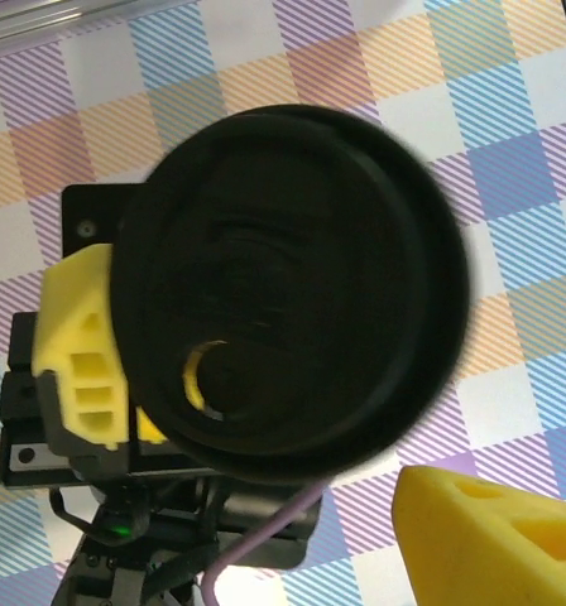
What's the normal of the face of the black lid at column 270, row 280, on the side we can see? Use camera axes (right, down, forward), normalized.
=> (-0.26, 0.11, -0.96)
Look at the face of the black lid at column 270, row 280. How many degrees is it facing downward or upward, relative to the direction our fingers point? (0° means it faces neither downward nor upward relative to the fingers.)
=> 19 deg up.
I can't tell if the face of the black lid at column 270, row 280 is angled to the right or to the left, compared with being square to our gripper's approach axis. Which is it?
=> Left.
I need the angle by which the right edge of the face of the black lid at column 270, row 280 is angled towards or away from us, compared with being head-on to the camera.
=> 17 deg towards.
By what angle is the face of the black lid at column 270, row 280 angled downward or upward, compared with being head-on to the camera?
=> 4 deg down.
